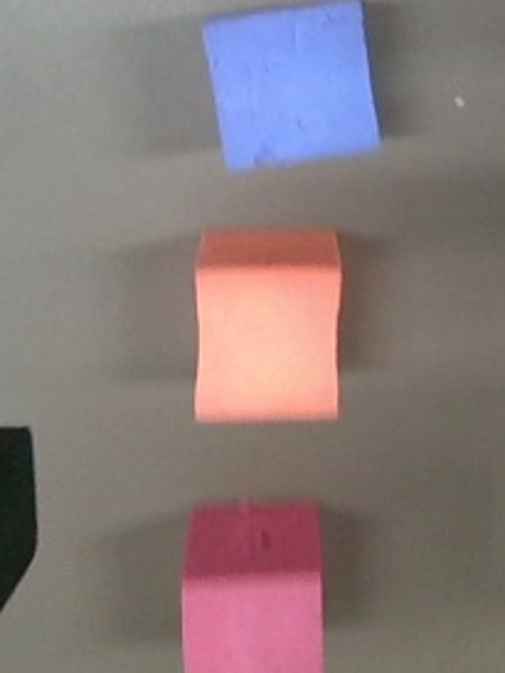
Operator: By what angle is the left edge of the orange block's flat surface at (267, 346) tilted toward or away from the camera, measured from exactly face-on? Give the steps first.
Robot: Normal (right, down, forward): x=0.01, y=0.36, z=-0.93
Result: 2 degrees toward the camera
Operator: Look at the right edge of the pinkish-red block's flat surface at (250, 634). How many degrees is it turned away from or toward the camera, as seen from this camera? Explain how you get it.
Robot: Normal (right, down, forward): x=-0.01, y=0.37, z=-0.93
Result: 0 degrees
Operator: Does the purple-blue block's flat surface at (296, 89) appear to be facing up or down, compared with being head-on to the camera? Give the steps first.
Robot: Normal (right, down, forward): x=-0.01, y=0.39, z=-0.92
Result: down
